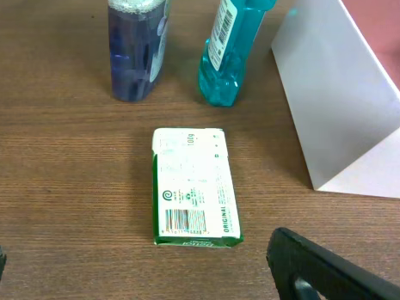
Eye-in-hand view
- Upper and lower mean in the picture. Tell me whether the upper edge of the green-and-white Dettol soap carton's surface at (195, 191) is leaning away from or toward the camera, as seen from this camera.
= Away
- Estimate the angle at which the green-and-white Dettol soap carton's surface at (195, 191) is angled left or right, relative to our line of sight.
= Right by 10 deg
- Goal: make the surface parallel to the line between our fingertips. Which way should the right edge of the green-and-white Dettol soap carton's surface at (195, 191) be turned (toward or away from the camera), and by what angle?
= Turn it away from the camera by 1 deg
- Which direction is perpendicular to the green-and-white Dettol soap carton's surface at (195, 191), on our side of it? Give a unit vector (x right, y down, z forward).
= (0.17, -0.54, -0.82)
